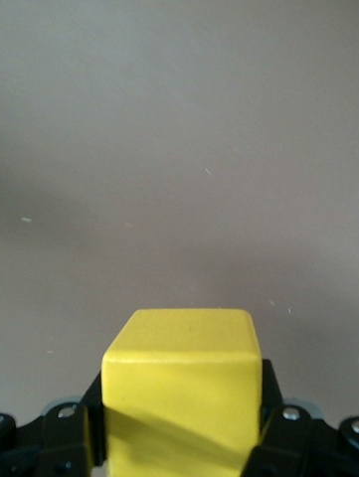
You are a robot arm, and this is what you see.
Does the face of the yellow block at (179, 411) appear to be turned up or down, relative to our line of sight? Down.
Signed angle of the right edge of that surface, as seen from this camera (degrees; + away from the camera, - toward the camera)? -3
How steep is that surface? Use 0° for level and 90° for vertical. 6°.
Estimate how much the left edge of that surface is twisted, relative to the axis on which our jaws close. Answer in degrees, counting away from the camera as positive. -2
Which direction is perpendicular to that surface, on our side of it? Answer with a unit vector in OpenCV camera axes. [-0.05, 0.10, -0.99]
